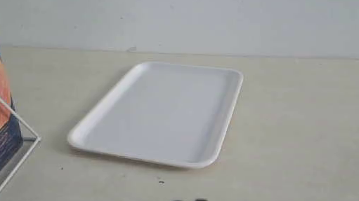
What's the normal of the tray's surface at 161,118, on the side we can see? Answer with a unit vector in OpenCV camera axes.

[-0.05, -0.86, -0.50]

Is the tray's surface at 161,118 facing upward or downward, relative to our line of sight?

upward

